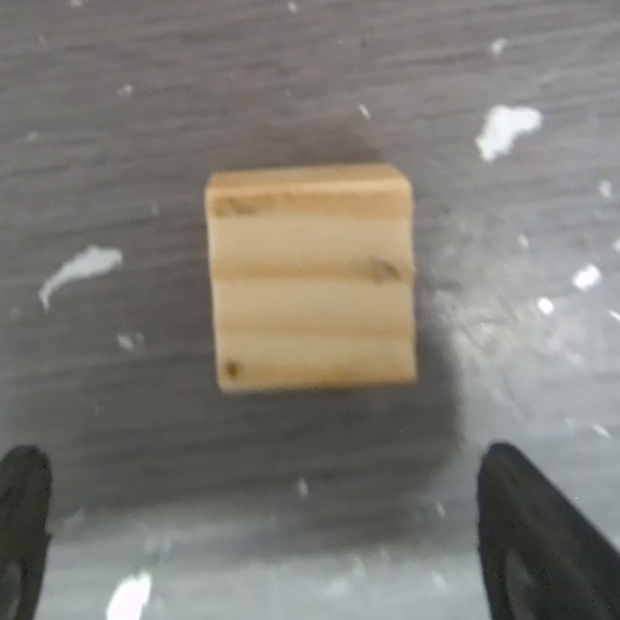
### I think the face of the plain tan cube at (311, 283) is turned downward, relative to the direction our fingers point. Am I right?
no

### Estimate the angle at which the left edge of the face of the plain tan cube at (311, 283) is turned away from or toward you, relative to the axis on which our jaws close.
1 degree away

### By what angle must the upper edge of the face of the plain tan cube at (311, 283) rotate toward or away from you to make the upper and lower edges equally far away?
turn it 19 degrees away from me

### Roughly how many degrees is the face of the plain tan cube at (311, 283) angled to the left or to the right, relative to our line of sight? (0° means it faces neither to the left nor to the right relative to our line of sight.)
5 degrees right

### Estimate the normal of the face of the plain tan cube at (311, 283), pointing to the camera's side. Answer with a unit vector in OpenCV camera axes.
[0.08, 0.36, -0.93]

